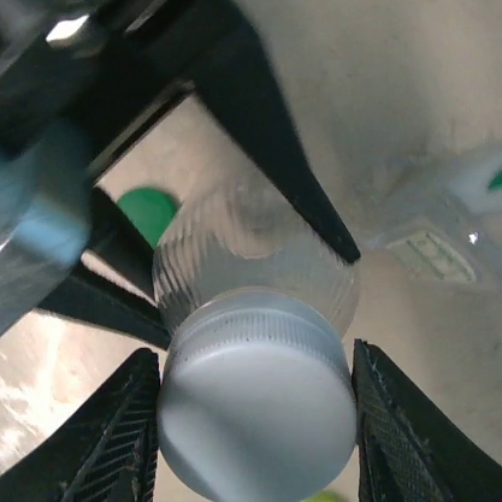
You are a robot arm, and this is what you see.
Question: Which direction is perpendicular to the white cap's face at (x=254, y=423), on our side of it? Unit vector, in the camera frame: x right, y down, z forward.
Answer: [-0.01, 0.32, -0.95]

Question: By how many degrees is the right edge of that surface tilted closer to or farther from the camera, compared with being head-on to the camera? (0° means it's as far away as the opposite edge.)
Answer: 0°

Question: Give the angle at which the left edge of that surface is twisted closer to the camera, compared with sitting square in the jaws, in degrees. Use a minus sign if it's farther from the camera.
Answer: 0

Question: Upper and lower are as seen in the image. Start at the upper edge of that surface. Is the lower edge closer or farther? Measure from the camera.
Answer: farther

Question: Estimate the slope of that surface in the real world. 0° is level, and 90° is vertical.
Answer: 21°

